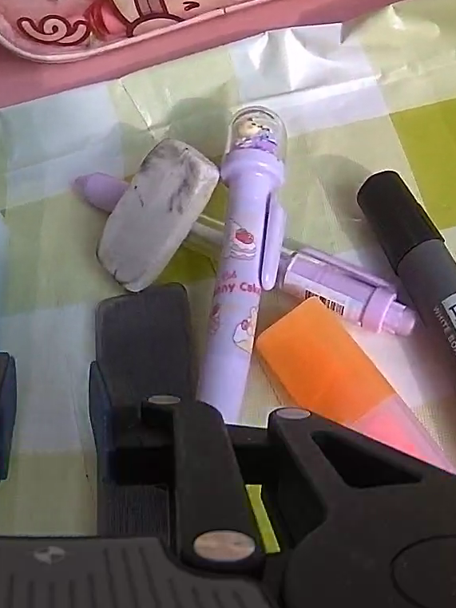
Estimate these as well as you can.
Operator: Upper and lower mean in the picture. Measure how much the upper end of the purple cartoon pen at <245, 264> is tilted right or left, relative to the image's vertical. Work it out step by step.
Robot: Ends: upper <262, 106>; lower <218, 421>
Result: right by 8 degrees
